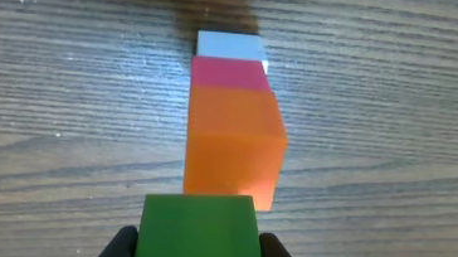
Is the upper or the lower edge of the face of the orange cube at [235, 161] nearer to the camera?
upper
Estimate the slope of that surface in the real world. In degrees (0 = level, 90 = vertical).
2 degrees
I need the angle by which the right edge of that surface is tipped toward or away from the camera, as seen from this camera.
away by 6 degrees
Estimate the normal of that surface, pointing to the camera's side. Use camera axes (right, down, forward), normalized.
(0.08, 0.51, -0.86)
